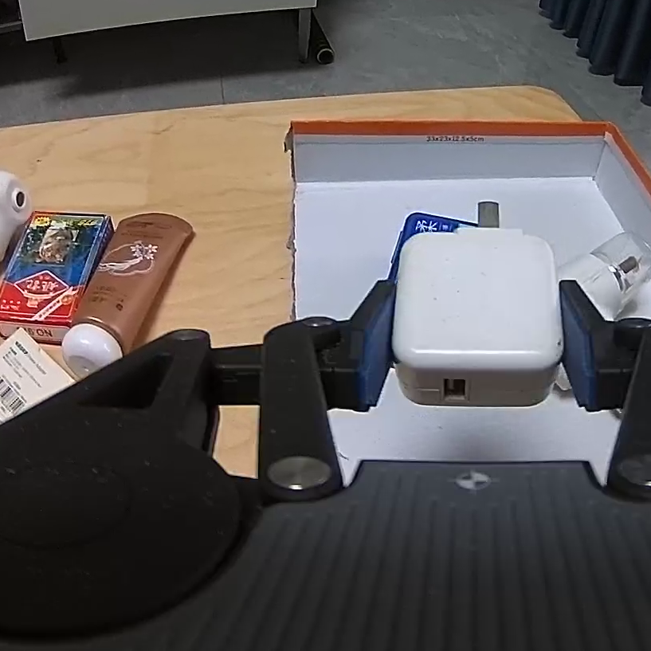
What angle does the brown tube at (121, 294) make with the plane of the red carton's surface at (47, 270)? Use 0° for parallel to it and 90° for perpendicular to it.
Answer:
9°.
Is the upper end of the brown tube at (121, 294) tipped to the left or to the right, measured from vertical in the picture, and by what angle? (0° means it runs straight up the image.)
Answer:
To the right by 30°.
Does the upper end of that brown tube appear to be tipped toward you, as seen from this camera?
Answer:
Nope.
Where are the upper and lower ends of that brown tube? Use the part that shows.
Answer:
(172, 210) and (75, 379)
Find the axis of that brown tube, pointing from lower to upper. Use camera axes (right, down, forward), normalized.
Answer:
[0.12, -0.68, 0.72]
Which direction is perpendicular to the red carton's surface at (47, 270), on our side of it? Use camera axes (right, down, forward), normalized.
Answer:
[-0.02, -0.62, -0.78]
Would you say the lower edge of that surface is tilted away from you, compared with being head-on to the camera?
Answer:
Nope.
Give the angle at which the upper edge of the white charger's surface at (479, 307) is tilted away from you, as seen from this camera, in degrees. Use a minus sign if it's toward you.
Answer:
35
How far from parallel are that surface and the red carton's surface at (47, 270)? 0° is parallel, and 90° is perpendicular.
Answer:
11°.
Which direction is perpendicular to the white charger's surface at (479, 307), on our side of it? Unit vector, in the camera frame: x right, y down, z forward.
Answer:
[-0.20, -0.55, -0.81]
